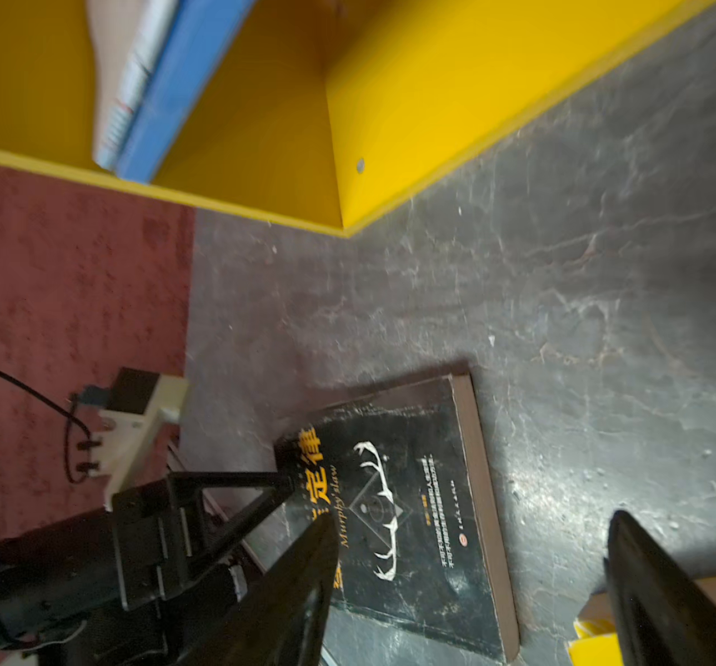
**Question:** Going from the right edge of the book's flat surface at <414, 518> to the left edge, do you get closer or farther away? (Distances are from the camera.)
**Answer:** farther away

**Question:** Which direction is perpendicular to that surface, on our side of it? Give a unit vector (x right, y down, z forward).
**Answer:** x=-0.81, y=0.03, z=-0.59

